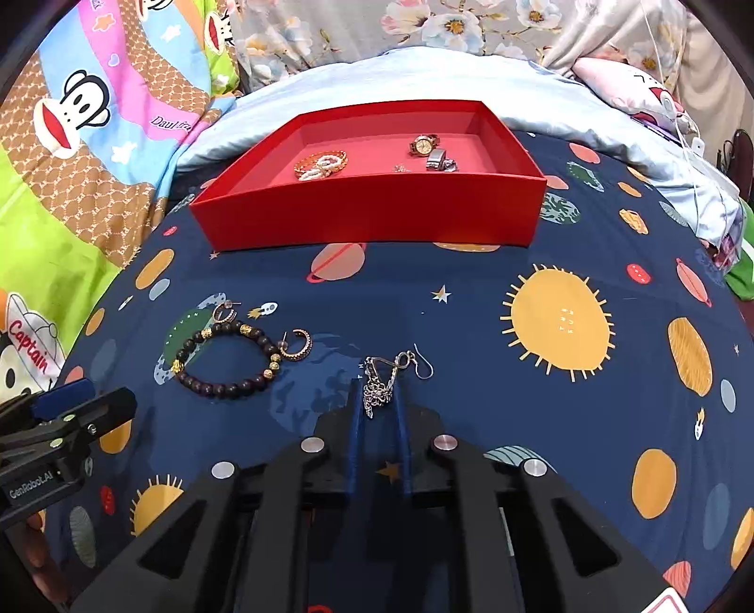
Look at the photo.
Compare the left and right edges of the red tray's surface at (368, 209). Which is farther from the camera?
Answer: Left
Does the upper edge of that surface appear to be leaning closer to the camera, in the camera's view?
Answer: Yes
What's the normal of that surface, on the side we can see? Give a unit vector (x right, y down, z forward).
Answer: x=-0.14, y=0.80, z=-0.58
